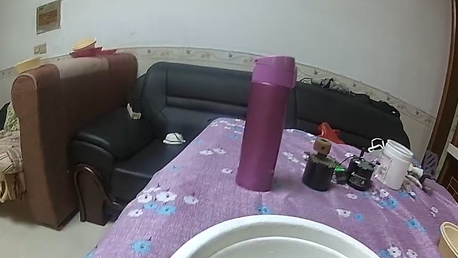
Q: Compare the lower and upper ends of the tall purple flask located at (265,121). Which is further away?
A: Lower.
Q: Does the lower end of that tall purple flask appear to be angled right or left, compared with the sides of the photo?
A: Left.
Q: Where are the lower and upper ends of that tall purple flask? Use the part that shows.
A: (250,189) and (277,54)
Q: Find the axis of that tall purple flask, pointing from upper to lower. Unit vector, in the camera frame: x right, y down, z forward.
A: [-0.17, 0.97, 0.19]
